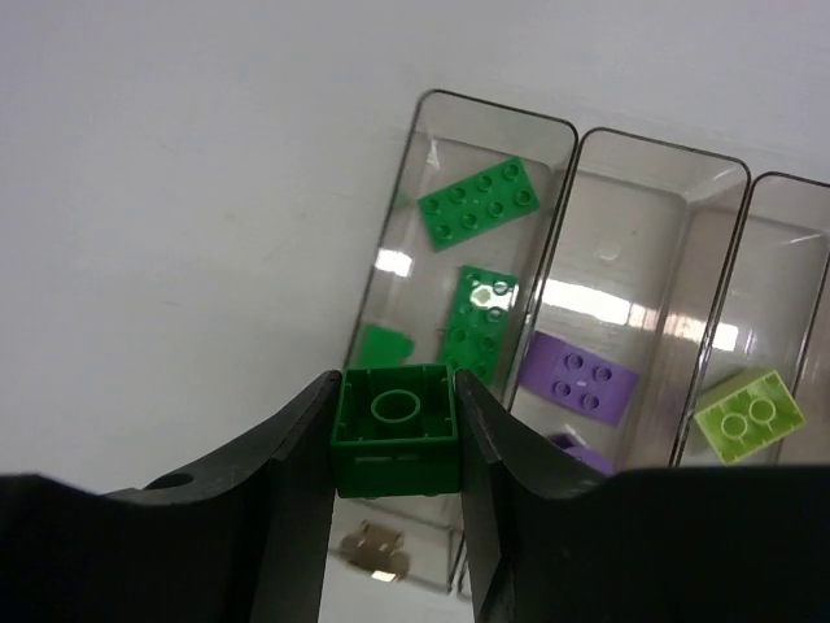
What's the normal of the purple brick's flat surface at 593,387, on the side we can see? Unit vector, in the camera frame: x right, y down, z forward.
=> x=-0.08, y=0.00, z=-1.00
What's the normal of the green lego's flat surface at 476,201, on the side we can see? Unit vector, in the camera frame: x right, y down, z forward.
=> x=-0.11, y=0.05, z=-0.99
